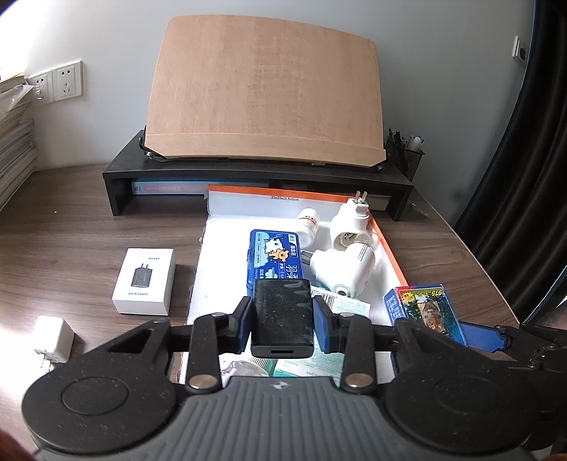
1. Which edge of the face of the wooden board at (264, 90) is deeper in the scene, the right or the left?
right
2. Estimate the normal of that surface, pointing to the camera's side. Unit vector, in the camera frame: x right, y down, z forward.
(0.21, 0.09, -0.97)
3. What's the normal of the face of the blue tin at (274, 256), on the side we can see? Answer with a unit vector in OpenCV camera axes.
(0.13, -0.78, -0.61)
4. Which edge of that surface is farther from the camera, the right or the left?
right
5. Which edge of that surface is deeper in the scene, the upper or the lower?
upper
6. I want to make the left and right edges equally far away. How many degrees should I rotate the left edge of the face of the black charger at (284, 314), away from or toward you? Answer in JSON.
{"turn": "none", "degrees": 0}
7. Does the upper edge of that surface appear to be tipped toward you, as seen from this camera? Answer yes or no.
no
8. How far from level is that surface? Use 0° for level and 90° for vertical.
9 degrees
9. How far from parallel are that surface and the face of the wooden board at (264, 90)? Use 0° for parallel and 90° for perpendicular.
53 degrees
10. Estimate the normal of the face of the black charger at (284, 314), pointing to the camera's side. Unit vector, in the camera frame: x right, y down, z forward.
(0.00, -0.73, -0.68)
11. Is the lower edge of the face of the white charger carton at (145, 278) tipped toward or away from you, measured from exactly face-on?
toward
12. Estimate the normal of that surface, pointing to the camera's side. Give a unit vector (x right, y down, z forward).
(0.14, -0.77, -0.62)
